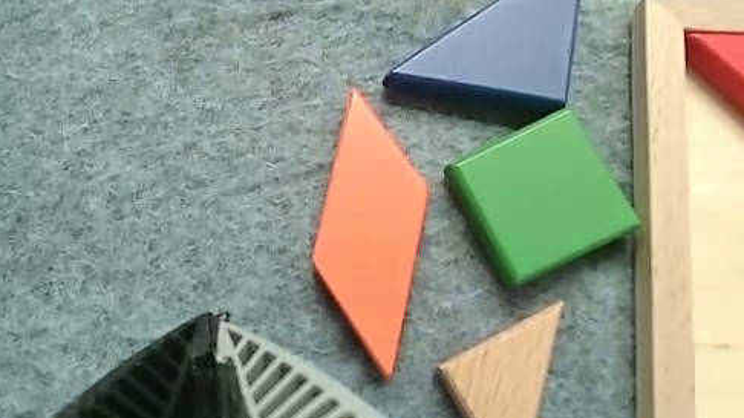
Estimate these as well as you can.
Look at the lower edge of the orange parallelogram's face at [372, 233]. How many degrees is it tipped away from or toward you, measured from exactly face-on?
11° toward.

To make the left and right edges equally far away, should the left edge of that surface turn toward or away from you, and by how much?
Turn it 5° away from me.

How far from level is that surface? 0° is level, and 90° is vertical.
1°.

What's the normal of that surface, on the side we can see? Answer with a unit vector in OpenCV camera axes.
x=0.08, y=-0.23, z=-0.97

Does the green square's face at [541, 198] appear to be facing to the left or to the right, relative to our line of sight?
Right.

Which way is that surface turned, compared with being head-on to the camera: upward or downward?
Up.

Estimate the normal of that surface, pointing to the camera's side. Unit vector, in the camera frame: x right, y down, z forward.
x=0.09, y=-0.23, z=-0.97

